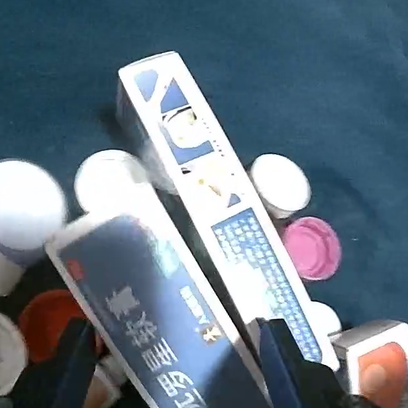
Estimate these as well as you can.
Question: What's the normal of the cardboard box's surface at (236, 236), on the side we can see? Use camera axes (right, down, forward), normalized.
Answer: [0.36, -0.35, -0.86]

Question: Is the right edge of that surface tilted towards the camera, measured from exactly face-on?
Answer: No

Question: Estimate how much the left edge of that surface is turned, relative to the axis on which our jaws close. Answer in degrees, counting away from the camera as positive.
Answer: -17

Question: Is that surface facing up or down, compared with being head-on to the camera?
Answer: Up

